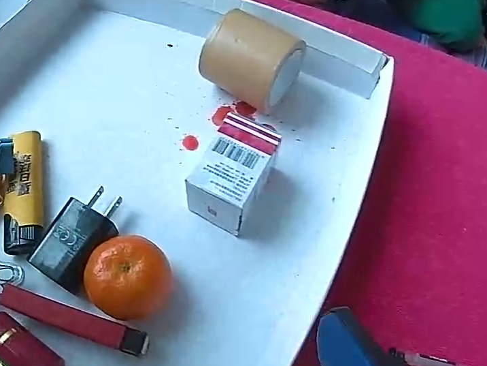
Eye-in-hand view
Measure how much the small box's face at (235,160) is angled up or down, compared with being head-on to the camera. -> up by 31 degrees
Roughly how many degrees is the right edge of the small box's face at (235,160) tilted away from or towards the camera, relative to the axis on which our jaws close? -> towards the camera by 8 degrees
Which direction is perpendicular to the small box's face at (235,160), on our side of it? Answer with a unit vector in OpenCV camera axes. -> [0.08, -0.47, -0.88]
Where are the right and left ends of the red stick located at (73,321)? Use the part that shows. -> (147,346) and (0,292)
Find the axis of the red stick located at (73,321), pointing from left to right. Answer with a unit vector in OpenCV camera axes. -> [0.98, 0.21, -0.07]
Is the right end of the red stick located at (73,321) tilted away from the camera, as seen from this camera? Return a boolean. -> false
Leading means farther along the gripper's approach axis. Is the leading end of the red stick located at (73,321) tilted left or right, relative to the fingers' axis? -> left
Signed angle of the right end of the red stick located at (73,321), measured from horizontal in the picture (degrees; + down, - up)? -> 20
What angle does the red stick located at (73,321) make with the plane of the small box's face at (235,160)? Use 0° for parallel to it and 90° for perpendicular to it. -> 3 degrees
